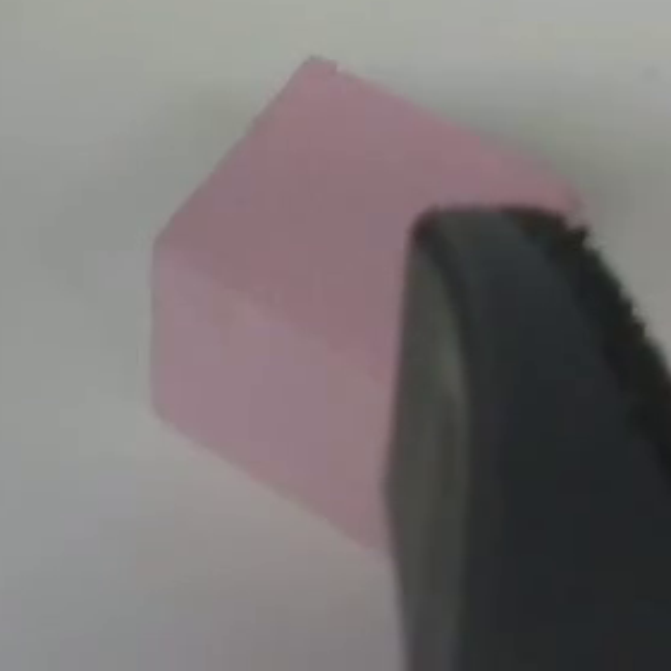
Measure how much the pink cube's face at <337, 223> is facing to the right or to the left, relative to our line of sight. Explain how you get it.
Normal (right, down, forward): (0.02, -0.58, -0.81)
Result: 1 degree right.
